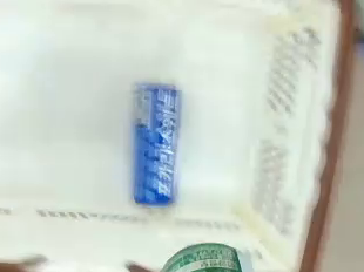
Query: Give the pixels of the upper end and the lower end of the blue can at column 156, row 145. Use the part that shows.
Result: column 159, row 84 and column 153, row 205
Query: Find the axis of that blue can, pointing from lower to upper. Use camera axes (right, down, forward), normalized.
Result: [0.07, -0.99, -0.16]
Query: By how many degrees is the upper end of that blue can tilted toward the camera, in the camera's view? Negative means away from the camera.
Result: 11
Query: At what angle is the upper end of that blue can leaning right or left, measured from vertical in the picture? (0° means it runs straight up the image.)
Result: Right by 3°.
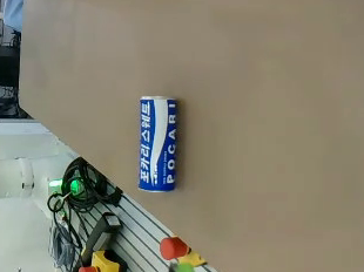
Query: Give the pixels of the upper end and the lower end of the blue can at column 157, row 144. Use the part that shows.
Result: column 157, row 97 and column 157, row 191
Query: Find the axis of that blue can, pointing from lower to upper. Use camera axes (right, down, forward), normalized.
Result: [0.01, -1.00, -0.05]
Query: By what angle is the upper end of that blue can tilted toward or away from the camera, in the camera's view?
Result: Toward the camera by 4°.
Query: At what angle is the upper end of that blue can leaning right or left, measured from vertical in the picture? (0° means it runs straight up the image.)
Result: Right by 1°.
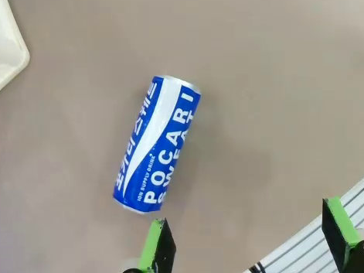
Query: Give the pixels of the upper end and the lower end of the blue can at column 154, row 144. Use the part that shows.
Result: column 178, row 79 and column 133, row 210
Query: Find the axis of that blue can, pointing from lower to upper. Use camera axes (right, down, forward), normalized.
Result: [0.34, -0.94, -0.08]
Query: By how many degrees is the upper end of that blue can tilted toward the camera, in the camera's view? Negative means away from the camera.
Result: 8
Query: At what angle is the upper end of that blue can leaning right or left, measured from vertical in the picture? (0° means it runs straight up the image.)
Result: Right by 19°.
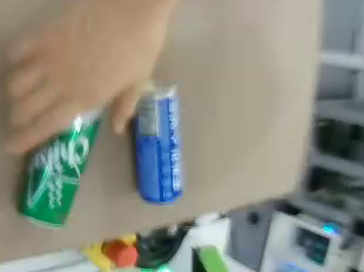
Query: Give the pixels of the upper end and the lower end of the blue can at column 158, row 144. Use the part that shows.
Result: column 154, row 86 and column 160, row 203
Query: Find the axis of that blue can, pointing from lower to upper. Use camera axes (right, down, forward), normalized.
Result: [-0.02, -0.93, -0.37]
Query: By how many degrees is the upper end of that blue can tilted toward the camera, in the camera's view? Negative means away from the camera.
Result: 23
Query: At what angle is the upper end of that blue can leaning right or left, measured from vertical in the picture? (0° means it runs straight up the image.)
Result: Left by 3°.
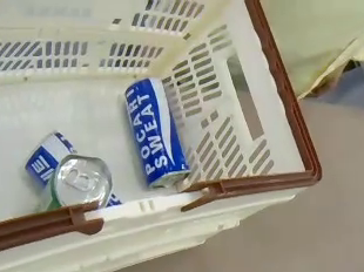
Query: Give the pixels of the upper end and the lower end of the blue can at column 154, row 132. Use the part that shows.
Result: column 139, row 80 and column 170, row 183
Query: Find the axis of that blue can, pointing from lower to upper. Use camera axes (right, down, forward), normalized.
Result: [-0.31, -0.89, 0.33]
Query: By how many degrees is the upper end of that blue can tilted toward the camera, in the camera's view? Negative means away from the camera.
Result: -21
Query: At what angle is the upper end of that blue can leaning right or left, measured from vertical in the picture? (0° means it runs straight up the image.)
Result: Left by 17°.
